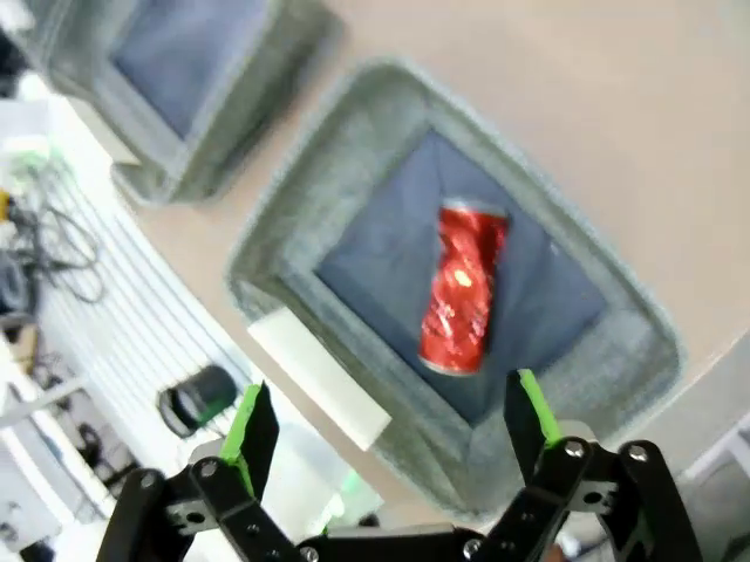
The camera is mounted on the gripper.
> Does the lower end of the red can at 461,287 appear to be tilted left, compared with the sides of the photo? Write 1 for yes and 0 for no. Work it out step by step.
Ends: lower 445,373; upper 474,201
Result: 1
